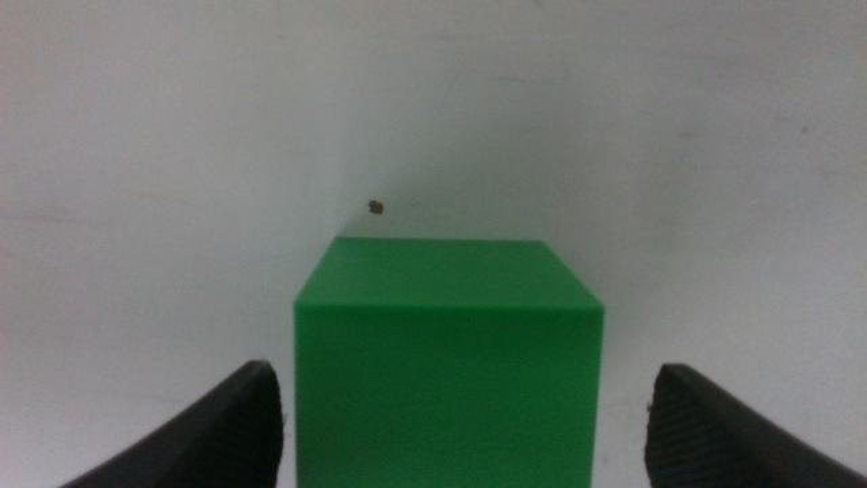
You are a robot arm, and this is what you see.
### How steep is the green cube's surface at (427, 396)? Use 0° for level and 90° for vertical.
5°

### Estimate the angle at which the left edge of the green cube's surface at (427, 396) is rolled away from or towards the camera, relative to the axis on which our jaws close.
3° towards

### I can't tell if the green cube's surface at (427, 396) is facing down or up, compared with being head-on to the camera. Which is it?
Down

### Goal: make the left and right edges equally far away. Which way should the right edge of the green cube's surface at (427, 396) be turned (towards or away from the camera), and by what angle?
Turn it 2° towards the camera

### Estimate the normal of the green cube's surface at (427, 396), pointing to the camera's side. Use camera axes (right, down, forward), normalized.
[0.05, 0.13, -0.99]

